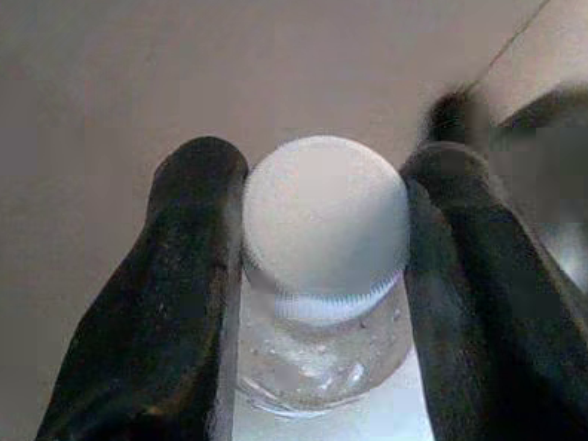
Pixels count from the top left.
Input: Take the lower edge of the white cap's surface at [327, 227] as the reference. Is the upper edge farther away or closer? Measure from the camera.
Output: farther away
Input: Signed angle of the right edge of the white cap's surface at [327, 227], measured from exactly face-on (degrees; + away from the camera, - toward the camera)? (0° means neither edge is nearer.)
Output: 8
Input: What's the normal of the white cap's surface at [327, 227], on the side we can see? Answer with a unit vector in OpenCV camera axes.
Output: x=0.08, y=-0.22, z=-0.97
